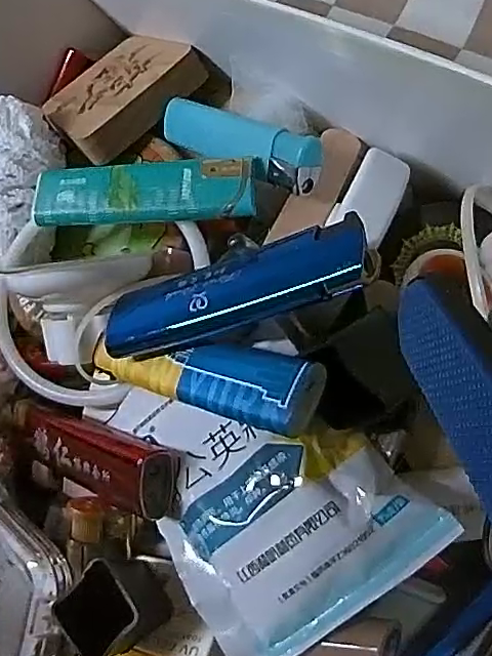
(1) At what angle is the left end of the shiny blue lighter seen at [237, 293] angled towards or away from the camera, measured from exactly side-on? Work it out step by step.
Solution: Ends: left [103, 338]; right [369, 243]
Axis, right to left (right, down, forward): [-0.85, 0.27, 0.45]
Result: Away by 28°.
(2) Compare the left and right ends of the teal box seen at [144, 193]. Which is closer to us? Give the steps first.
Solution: Ends: right [256, 186]; left [32, 199]
Axis, left to right (right, down, forward): [0.98, -0.01, -0.21]
Result: Right.
